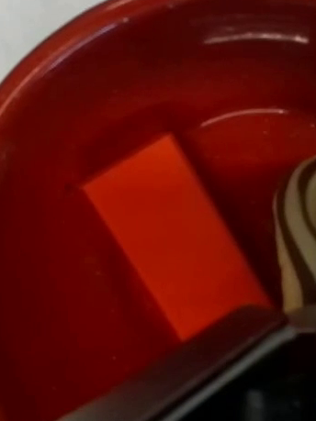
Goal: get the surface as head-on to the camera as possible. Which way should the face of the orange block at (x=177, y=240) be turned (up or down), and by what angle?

Turn it up by 11°.

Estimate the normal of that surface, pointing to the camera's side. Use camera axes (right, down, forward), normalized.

(-0.16, 0.14, -0.98)

